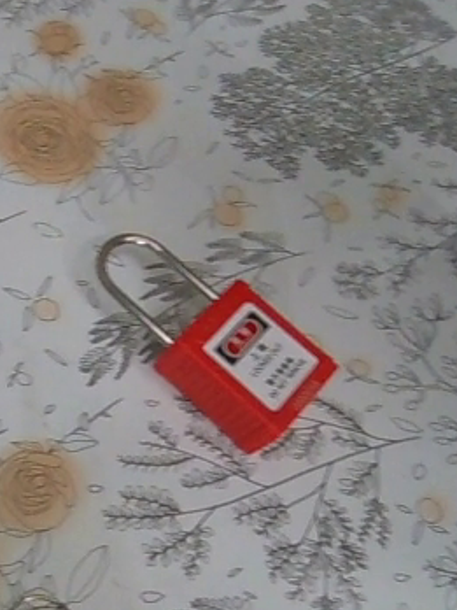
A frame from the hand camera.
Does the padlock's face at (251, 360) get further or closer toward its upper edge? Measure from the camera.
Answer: Further
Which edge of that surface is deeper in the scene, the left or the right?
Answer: Right
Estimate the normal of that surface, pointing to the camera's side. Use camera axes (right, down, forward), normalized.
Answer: (0.44, -0.48, -0.76)
